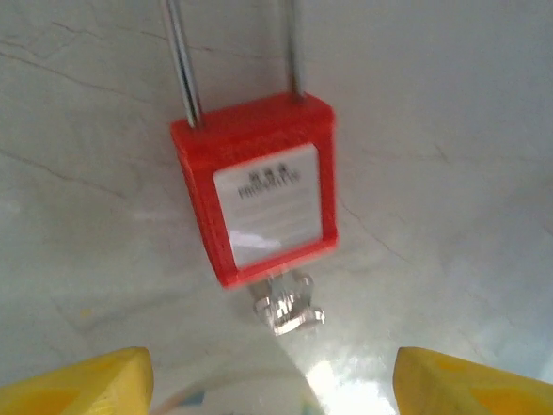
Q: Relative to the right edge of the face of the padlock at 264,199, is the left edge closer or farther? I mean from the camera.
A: Closer
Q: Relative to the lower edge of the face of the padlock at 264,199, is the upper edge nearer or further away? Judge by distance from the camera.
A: Nearer
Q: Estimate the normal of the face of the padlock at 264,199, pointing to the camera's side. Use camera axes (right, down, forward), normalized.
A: x=0.38, y=0.50, z=-0.78
